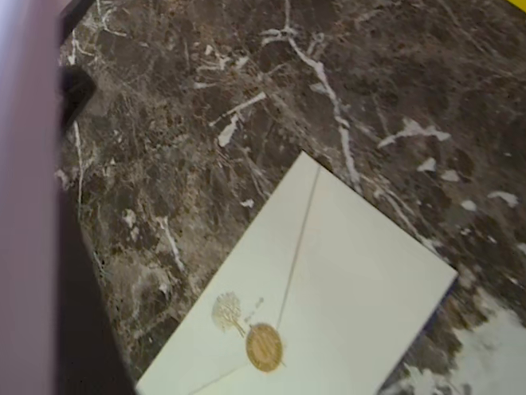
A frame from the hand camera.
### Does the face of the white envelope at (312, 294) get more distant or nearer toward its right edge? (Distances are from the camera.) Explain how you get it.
Normal (right, down, forward): x=-0.43, y=-0.31, z=-0.85
Result: Nearer.

